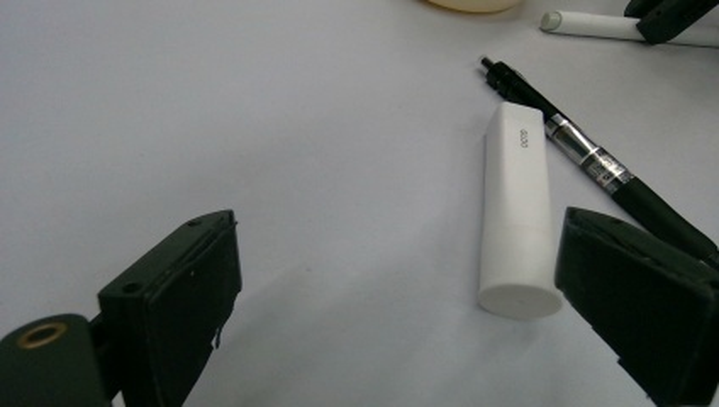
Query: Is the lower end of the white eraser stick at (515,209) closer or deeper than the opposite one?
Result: Closer
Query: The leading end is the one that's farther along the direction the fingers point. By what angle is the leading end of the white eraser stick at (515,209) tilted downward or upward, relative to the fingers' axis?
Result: Upward by 36°
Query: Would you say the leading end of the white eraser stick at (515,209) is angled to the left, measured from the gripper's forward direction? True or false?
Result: False
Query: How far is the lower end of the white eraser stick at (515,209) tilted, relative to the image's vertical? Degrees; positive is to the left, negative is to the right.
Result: 1
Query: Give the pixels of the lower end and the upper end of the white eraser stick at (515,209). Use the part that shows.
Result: (514,318) and (516,101)
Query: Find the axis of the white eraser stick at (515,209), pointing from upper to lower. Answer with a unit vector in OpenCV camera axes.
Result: x=-0.25, y=0.77, z=-0.58
